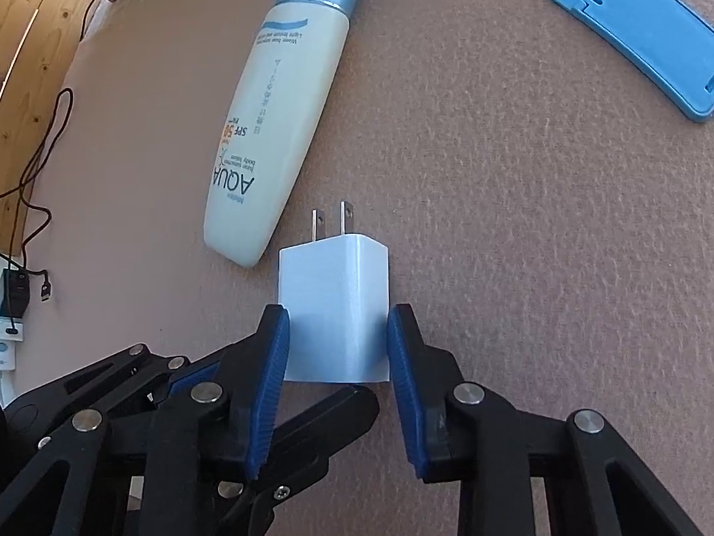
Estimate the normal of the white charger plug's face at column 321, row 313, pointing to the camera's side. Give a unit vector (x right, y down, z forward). (-0.50, -0.08, -0.86)
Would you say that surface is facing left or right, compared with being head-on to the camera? Left
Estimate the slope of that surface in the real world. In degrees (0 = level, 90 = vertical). 0°
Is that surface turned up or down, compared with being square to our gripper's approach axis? Up
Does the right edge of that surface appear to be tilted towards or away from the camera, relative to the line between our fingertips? Towards
